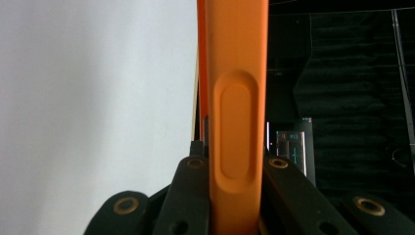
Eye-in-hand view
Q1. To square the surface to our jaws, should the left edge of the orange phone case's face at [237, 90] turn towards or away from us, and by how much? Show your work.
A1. Normal (right, down, forward): (0.00, 0.31, -0.95)
Line between the fingertips: (1.00, 0.01, 0.01)
Result: turn it towards us by 1 degree

